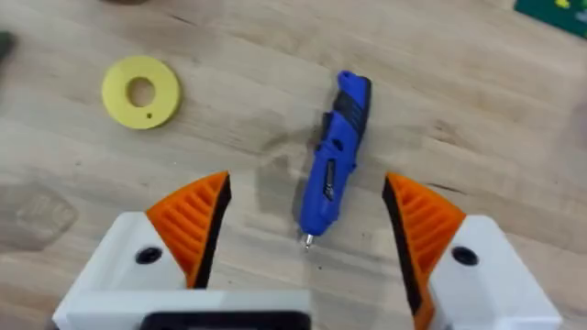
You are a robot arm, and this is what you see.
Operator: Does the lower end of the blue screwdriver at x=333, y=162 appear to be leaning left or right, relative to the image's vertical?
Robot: Left.
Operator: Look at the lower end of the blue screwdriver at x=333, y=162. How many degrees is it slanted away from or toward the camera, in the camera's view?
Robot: Toward by 2 degrees.
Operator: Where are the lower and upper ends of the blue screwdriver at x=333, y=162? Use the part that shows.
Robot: x=305, y=249 and x=361, y=74
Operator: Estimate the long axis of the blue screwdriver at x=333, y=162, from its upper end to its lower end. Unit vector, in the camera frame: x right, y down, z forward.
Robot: [-0.31, 0.95, 0.01]
